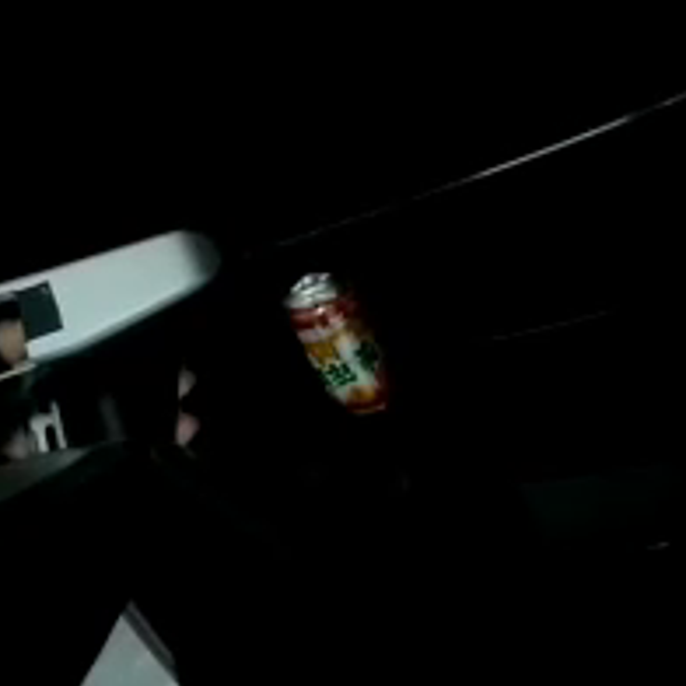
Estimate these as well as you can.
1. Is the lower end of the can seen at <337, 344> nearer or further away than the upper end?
further away
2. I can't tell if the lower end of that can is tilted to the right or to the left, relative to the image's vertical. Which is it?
right
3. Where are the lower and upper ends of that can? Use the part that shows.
<375, 415> and <300, 277>
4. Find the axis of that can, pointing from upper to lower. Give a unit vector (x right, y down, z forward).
[0.43, 0.81, 0.41]
